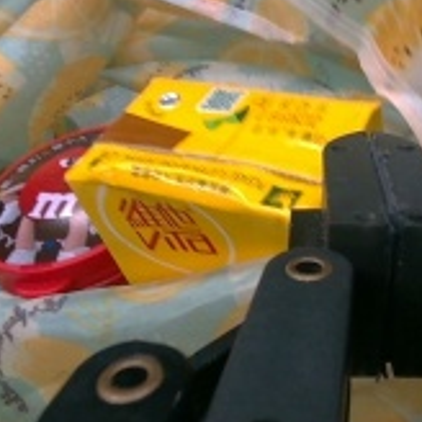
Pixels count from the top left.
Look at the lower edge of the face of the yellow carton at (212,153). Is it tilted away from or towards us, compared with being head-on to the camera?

towards us

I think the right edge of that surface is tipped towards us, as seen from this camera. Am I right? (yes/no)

yes

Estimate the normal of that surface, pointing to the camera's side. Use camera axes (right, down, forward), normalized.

(-0.25, -0.67, -0.70)

